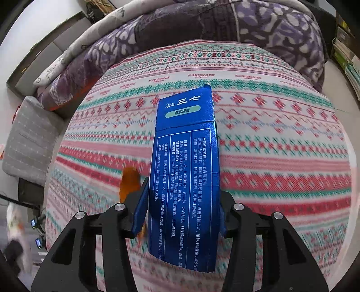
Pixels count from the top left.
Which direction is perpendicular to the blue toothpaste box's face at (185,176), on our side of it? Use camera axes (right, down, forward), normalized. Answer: x=-0.43, y=-0.33, z=-0.84
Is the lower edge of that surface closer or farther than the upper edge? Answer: closer
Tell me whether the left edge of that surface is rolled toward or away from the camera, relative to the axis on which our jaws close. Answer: away
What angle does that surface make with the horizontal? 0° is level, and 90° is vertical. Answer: 7°
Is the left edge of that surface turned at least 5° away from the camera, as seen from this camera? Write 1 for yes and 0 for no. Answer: 1
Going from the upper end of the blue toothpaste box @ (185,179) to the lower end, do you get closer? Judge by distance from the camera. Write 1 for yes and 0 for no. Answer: 1
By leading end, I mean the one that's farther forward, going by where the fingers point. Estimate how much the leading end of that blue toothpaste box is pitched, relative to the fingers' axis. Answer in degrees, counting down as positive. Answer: -56
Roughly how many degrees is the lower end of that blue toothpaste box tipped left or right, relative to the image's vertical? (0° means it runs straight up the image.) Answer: left by 3°
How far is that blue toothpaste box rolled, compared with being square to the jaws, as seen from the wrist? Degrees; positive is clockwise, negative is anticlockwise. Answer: 4
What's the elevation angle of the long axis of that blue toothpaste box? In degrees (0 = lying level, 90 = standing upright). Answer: 1°
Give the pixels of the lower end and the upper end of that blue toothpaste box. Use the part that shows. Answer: (179,272) and (188,84)
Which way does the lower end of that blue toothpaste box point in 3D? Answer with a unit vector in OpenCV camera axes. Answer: x=-0.05, y=0.94, z=-0.34
